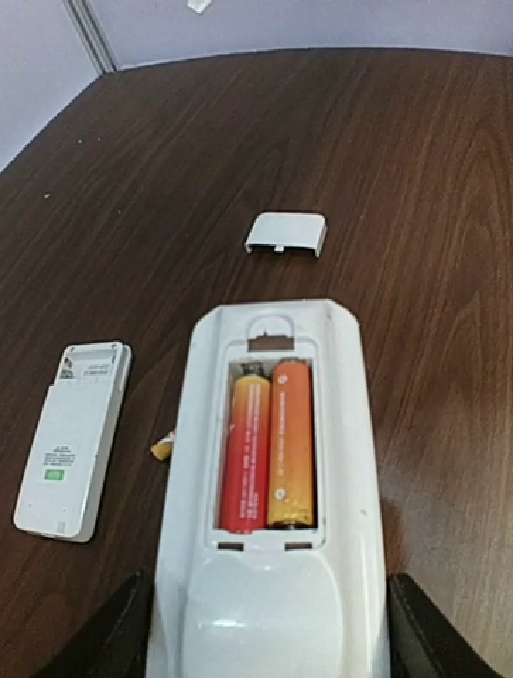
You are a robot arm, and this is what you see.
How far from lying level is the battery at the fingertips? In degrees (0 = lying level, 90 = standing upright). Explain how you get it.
Ends: lower <292, 527>; upper <291, 360>
Axis, upper to lower (right, down, forward): (-0.04, 0.74, -0.67)
Up: (-0.25, -0.55, -0.80)
Result: 8°
